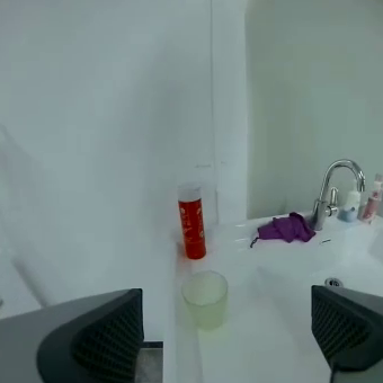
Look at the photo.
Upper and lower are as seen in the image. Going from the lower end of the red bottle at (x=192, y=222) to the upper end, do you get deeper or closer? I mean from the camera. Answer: closer
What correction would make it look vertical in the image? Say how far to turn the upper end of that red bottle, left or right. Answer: turn it 5 deg right
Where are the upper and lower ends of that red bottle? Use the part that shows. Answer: (x=189, y=185) and (x=195, y=259)
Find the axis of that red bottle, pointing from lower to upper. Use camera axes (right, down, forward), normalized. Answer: [-0.05, -0.95, -0.30]
